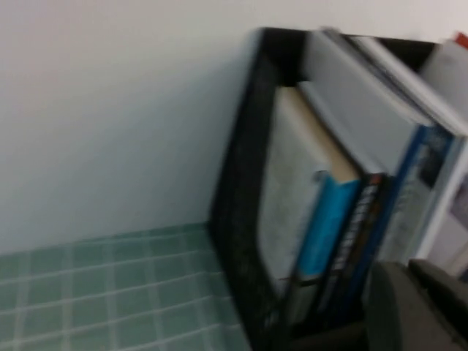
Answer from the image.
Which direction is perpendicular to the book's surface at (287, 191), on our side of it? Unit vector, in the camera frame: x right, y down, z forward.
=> [-0.95, -0.01, -0.32]
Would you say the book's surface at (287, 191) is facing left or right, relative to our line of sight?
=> Left.
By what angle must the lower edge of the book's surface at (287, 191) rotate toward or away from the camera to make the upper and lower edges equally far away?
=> 0 deg.
